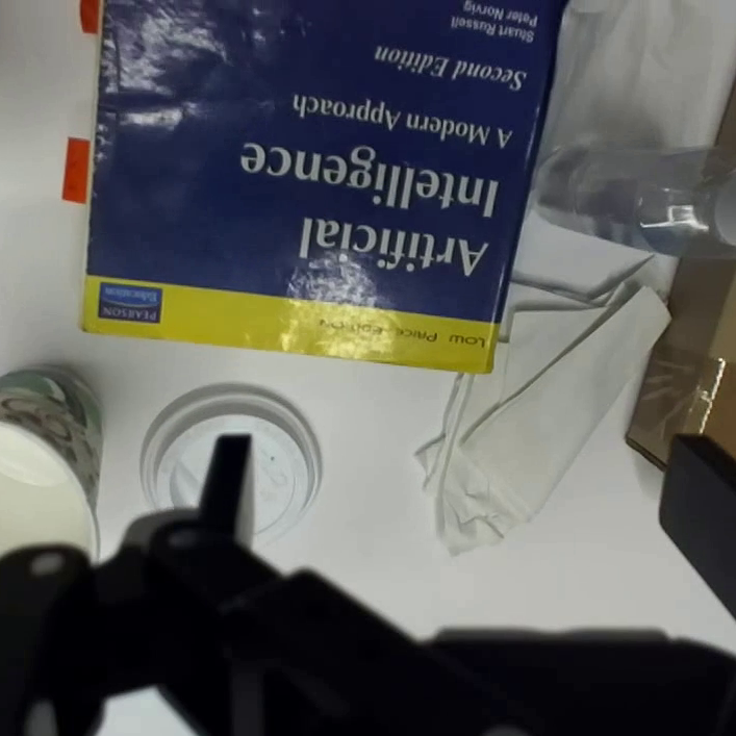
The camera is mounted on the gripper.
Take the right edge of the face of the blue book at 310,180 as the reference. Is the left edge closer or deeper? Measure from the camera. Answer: Closer.
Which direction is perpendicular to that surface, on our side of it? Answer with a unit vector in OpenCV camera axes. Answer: (0.22, 0.27, -0.94)
